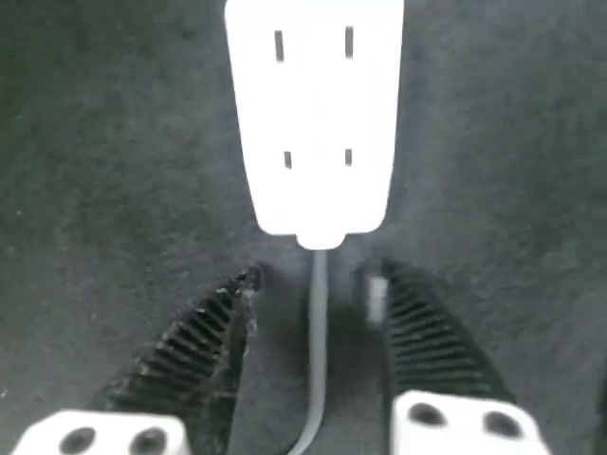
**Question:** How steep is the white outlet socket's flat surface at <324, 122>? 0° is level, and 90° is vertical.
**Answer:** 3 degrees.

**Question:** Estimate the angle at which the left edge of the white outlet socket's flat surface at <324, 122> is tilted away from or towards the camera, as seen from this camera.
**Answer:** 5 degrees towards the camera.

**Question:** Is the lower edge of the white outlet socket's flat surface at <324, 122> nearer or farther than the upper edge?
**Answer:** Farther.

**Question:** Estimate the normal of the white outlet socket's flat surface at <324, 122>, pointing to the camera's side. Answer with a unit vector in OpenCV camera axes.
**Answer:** (0.04, 0.50, -0.87)

